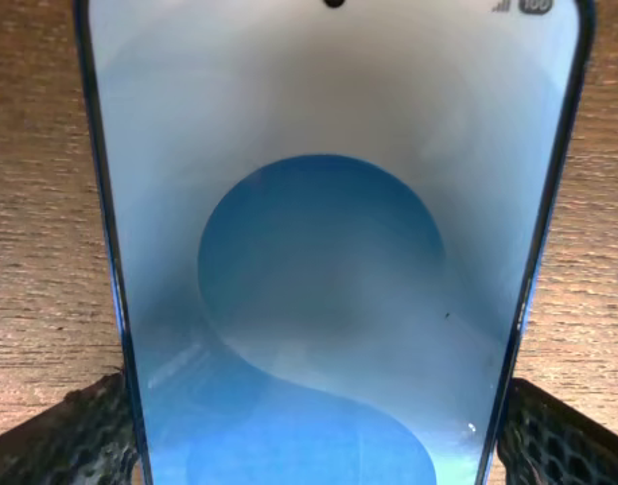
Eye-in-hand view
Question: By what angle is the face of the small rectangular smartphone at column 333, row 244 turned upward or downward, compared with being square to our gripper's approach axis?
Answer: 6° upward

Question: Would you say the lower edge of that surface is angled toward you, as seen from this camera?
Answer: no

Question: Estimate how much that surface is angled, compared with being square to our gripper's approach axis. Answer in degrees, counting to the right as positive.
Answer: 1

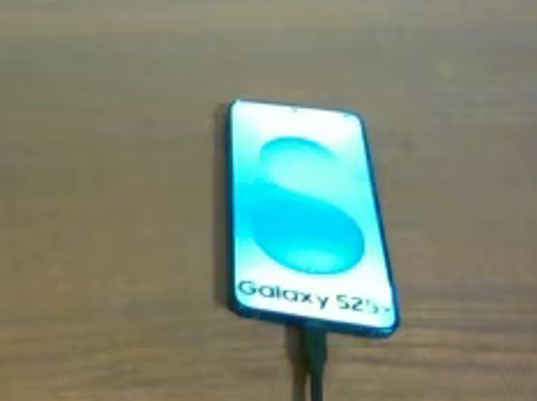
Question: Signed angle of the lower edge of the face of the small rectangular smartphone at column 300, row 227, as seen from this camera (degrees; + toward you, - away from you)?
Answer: 43

